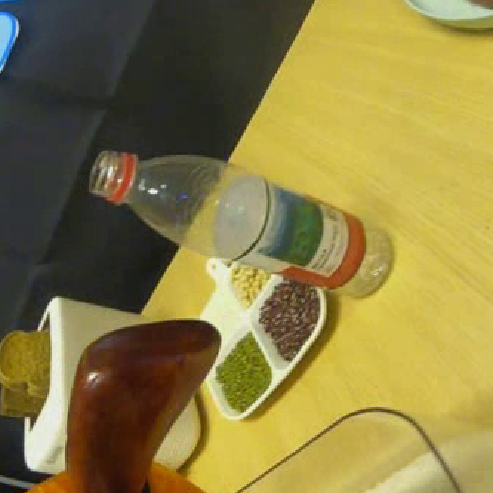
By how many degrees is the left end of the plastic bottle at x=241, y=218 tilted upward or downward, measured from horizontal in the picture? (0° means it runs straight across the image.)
upward by 19°
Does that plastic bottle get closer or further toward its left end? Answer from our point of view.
closer
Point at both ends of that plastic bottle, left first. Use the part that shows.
x=90, y=169 and x=388, y=274
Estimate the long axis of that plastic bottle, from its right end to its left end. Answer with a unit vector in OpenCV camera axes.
(-0.86, -0.32, -0.39)
